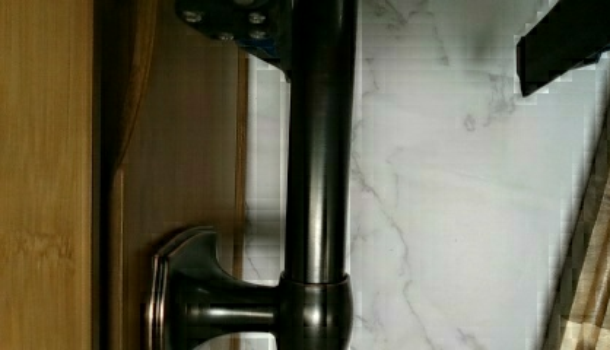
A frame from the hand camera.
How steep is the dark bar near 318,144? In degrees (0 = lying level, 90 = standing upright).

1 degree

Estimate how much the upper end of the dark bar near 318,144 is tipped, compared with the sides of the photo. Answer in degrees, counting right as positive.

2

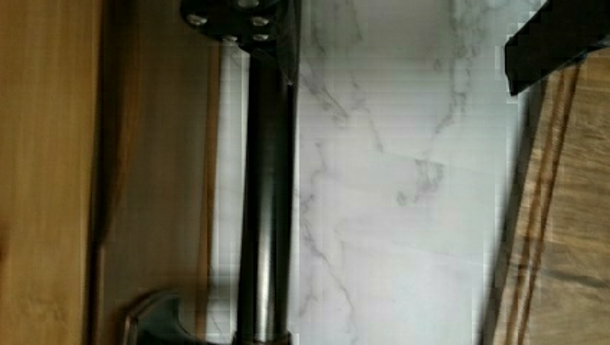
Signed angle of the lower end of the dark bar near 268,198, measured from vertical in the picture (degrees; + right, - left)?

-2

